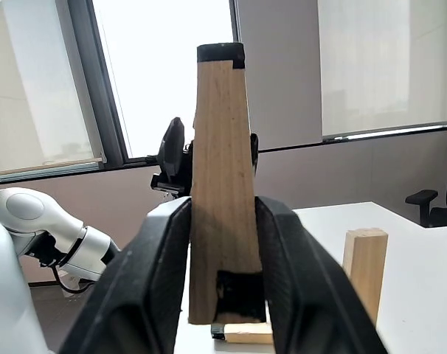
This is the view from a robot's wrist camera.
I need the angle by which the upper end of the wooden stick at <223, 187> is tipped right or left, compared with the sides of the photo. 2 deg left
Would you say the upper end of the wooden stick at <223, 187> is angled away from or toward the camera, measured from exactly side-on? Away
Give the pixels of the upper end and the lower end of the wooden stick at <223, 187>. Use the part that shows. <218, 43> and <228, 328>
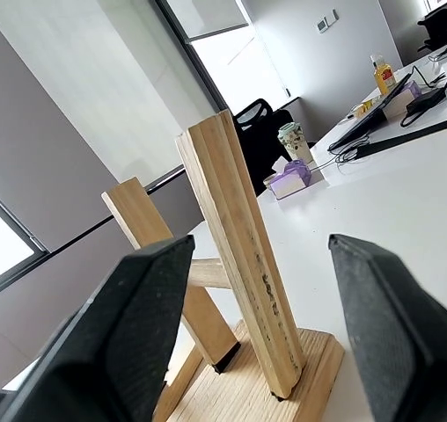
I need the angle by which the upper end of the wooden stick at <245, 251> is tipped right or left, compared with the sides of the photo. 18 deg left
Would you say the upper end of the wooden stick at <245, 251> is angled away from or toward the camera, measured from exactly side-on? Toward
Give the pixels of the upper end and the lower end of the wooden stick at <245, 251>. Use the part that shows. <201, 117> and <291, 395>
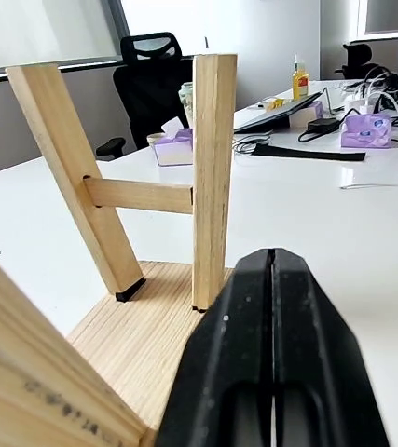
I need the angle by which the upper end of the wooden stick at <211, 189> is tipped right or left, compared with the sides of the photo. 2 deg right
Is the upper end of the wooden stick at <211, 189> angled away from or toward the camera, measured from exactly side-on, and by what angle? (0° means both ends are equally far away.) 24 deg toward
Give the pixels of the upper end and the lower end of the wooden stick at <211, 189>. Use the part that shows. <216, 51> and <206, 309>
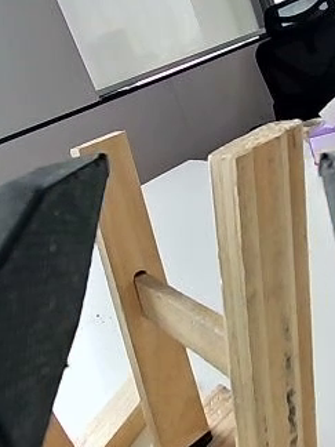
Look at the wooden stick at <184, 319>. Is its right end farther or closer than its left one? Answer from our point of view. Closer
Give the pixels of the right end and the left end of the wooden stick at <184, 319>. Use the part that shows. <237, 358> and <133, 282>
